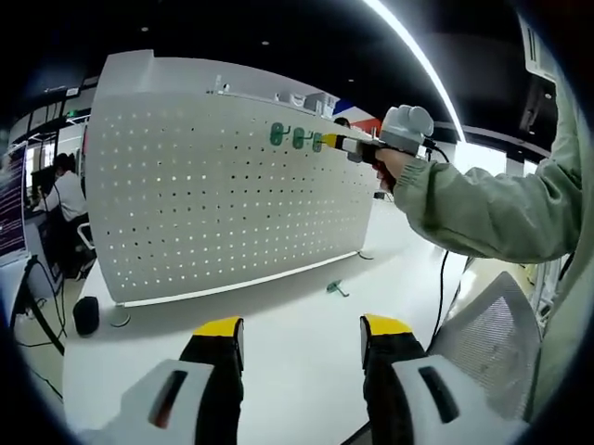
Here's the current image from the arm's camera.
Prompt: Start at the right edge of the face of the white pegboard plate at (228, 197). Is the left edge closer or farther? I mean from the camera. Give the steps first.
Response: Normal (right, down, forward): x=0.58, y=0.30, z=-0.75
Result: Closer.

